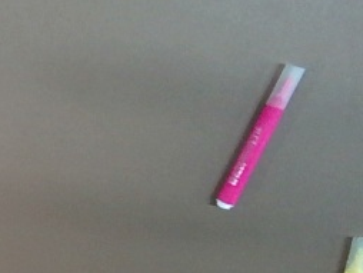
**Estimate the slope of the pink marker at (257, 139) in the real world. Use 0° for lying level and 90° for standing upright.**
1 degree.

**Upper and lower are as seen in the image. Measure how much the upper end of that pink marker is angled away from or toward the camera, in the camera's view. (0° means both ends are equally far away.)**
Toward by 5 degrees.

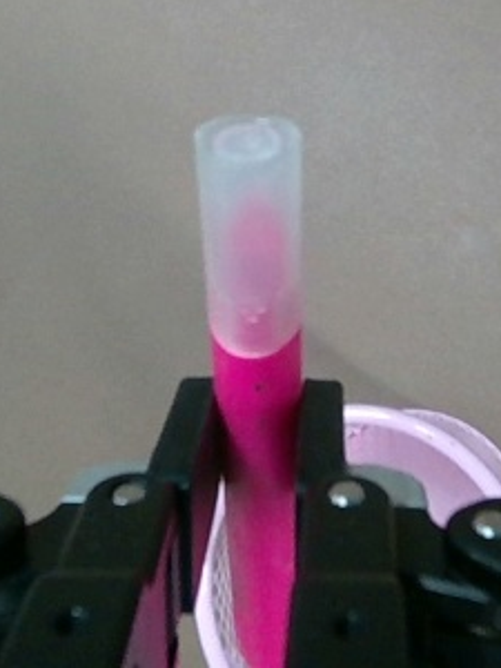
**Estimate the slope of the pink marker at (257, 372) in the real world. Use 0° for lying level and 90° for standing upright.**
33 degrees.

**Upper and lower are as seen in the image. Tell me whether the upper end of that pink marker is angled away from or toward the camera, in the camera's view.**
Toward.

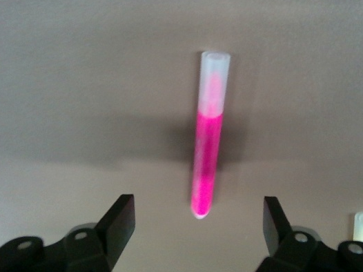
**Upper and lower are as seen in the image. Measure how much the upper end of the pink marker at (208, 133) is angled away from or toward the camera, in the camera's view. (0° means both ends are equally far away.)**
Toward by 40 degrees.

